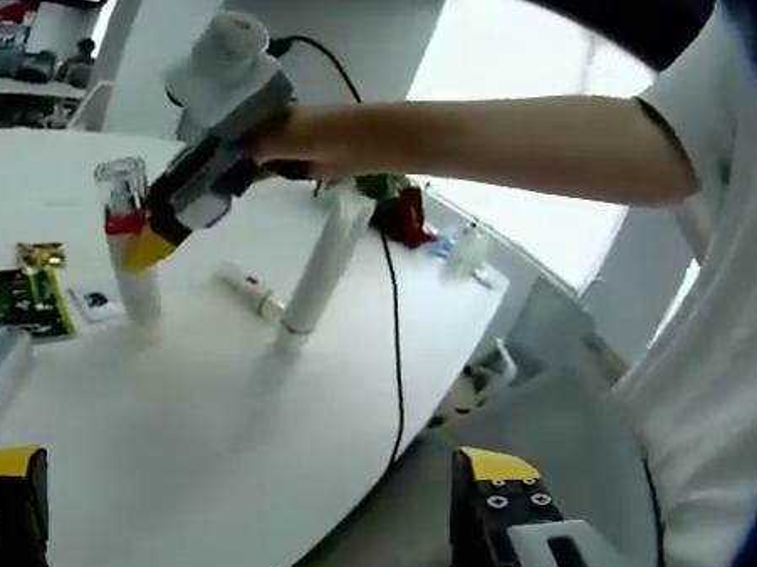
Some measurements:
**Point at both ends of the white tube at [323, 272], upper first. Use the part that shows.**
[360, 193] and [284, 349]

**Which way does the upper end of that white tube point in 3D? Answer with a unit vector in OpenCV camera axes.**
[0.48, -0.83, -0.28]

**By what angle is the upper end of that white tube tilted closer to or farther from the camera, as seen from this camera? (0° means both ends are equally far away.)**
Closer by 20 degrees.

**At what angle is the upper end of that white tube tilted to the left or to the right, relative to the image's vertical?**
Right by 26 degrees.

